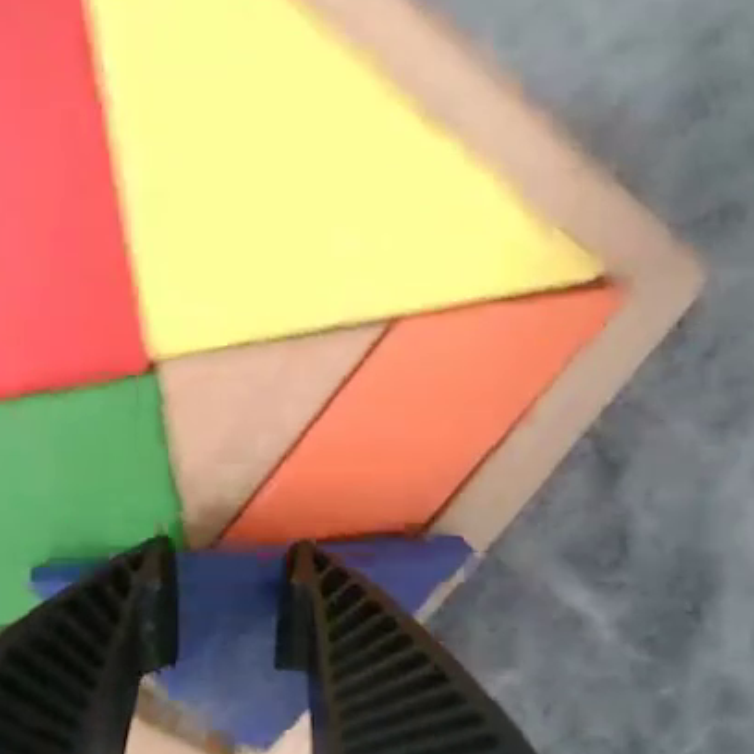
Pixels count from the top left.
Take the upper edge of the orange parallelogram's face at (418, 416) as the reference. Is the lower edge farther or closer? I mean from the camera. farther
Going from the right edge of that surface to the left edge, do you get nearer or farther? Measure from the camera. nearer
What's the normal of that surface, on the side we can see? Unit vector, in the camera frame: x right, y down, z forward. [0.23, 0.22, -0.95]
